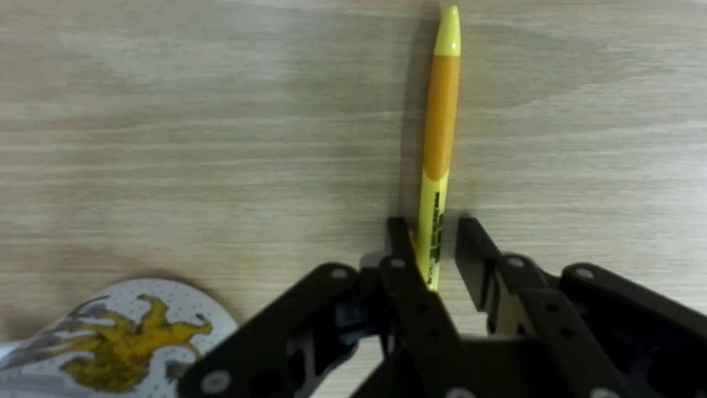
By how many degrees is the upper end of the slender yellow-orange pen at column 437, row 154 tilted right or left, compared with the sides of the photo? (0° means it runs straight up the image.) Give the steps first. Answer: Ends: upper column 450, row 5; lower column 425, row 289
Result: Right by 5°.
